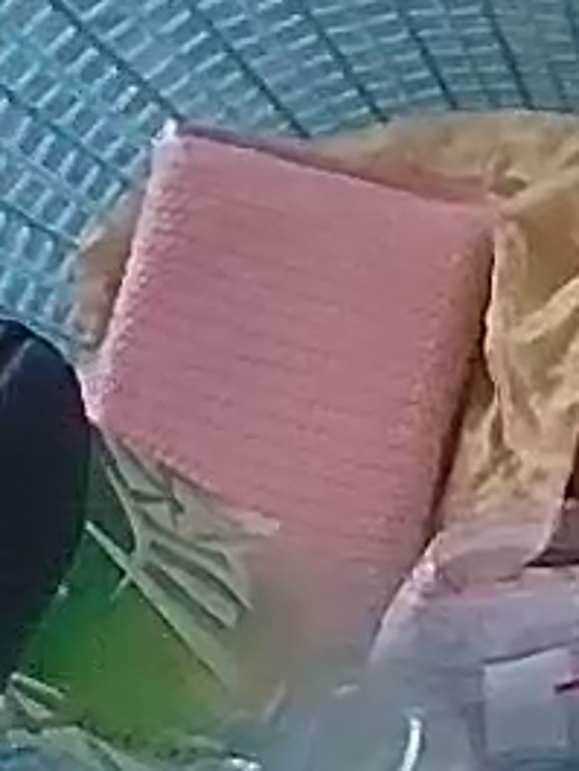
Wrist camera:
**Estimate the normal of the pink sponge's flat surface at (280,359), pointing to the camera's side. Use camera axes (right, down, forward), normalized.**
[-0.10, -0.21, -0.97]

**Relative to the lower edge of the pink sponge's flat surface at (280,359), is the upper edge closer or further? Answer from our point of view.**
Further

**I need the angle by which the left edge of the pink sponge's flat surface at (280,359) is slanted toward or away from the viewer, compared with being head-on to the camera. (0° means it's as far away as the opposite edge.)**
Away by 6°

